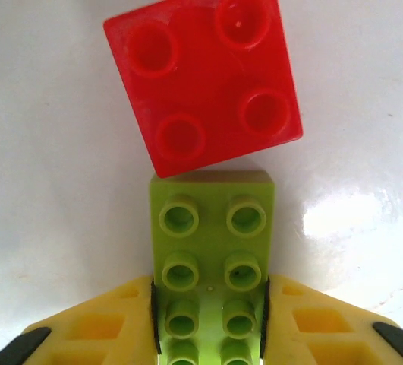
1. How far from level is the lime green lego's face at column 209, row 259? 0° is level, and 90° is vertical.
1 degree
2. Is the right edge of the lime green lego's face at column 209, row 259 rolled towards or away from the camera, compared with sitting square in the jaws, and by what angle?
away by 1 degree
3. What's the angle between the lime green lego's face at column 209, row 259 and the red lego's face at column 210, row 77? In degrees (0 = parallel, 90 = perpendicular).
2 degrees
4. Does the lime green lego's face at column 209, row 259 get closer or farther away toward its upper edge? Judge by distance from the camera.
closer
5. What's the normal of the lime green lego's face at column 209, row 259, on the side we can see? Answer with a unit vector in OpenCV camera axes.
(-0.02, 0.33, -0.95)
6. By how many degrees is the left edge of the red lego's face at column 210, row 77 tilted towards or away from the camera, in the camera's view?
towards by 2 degrees
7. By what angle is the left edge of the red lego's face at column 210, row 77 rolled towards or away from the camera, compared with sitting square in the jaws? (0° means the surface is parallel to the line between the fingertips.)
towards by 2 degrees
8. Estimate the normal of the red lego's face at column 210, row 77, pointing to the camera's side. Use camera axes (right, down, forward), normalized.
(0.01, 0.35, -0.94)
